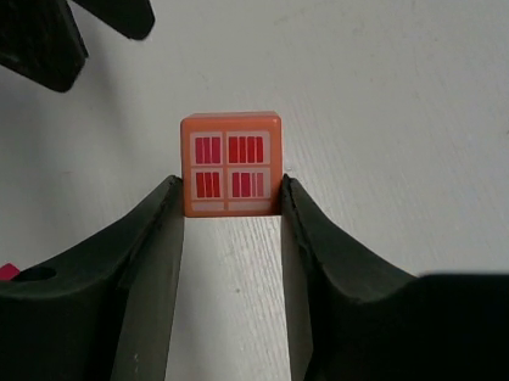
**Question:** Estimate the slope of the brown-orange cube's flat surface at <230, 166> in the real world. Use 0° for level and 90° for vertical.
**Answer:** 25°

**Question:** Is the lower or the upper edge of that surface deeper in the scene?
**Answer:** lower

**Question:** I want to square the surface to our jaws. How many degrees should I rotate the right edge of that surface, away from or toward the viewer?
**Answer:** turn it toward the viewer by 1°

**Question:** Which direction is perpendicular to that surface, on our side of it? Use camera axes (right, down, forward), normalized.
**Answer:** [0.02, 0.22, -0.98]

